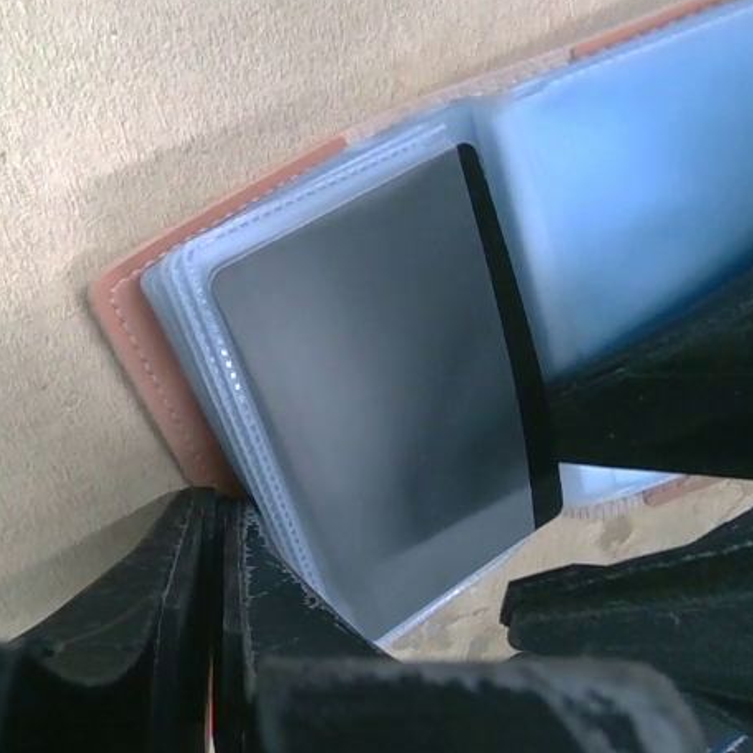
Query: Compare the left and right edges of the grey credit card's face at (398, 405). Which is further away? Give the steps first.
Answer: Normal (right, down, forward): x=0.48, y=0.22, z=-0.85
Result: Right.
